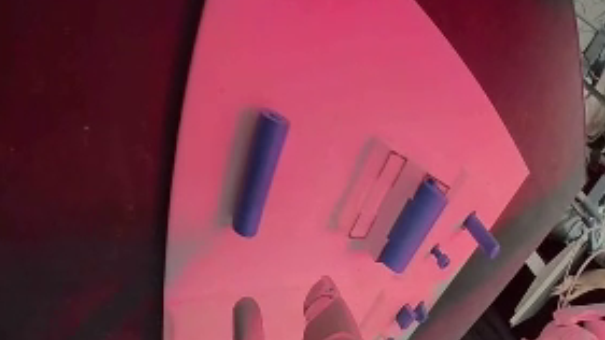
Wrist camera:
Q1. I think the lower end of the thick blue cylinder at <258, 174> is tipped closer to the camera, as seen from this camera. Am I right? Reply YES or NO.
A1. NO

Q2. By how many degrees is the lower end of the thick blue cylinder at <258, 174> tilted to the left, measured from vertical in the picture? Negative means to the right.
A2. 15

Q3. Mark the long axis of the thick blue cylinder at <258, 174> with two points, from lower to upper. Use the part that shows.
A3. <242, 235> and <276, 113>

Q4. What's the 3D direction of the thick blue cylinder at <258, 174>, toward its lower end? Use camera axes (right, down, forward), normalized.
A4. (-0.37, 0.89, 0.26)

